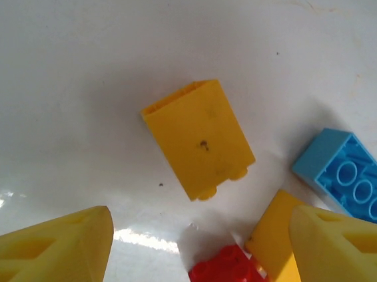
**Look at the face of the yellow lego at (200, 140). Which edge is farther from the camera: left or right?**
The right edge.

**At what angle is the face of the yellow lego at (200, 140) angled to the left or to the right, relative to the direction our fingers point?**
To the right by 17°.

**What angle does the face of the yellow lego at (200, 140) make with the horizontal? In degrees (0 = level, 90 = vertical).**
1°.

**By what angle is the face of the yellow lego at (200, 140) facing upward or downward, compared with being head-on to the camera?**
Downward by 10°.

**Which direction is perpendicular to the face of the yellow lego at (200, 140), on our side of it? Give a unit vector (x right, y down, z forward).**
(0.23, 0.17, -0.96)

